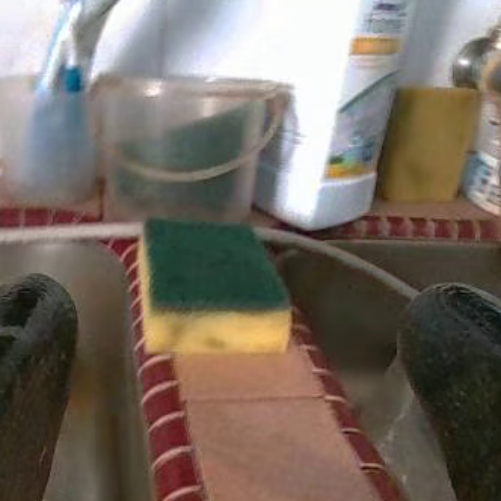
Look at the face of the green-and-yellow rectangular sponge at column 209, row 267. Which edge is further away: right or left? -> The right edge.
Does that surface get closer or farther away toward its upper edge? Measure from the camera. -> Farther away.
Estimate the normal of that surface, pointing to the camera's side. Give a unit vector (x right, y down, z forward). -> [0.13, -0.87, -0.48]
